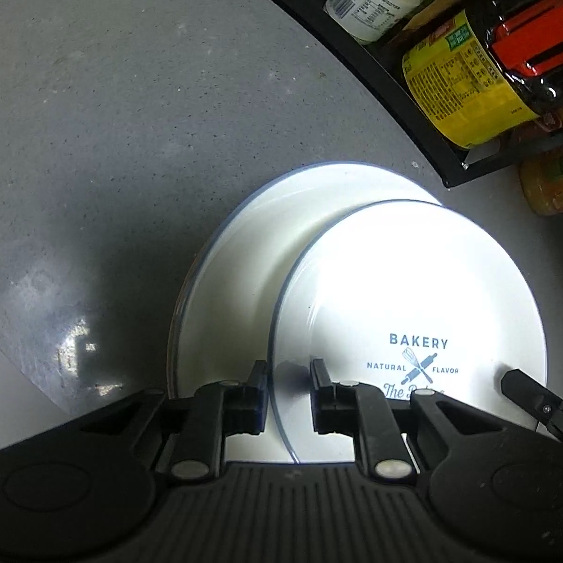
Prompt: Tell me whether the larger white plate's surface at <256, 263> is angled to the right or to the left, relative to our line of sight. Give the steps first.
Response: Normal (right, down, forward): [0.36, -0.08, -0.93]
Result: right

